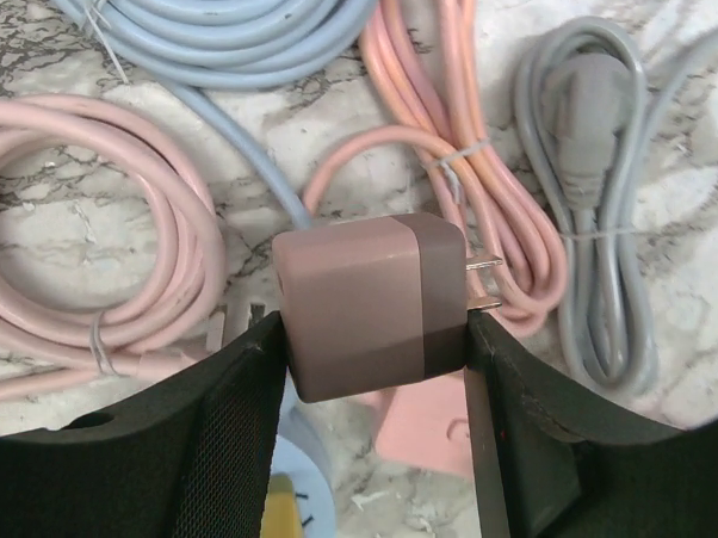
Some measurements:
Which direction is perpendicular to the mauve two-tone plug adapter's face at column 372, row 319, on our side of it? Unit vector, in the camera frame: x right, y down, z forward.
(0.10, 0.38, -0.92)
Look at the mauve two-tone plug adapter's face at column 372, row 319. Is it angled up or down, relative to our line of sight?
Down.
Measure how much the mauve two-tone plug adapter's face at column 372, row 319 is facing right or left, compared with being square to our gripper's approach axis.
Right by 11°.
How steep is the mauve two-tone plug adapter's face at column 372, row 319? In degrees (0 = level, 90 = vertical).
9°.
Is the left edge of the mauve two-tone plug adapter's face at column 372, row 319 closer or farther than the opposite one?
Closer.
